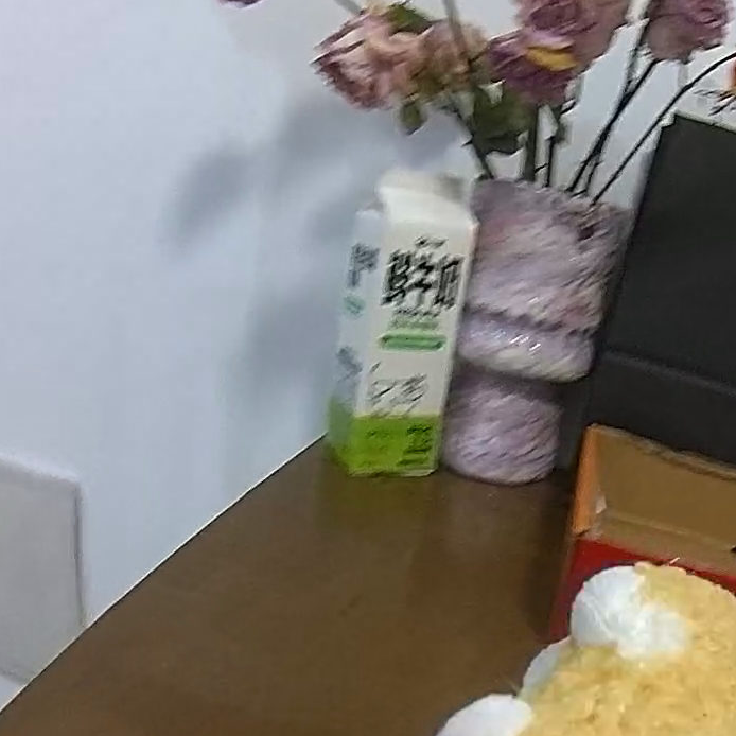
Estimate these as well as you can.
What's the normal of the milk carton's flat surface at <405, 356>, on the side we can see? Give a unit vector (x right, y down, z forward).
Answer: [0.31, 0.25, -0.92]
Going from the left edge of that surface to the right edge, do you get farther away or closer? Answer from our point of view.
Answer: farther away
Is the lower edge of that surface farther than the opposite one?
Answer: yep
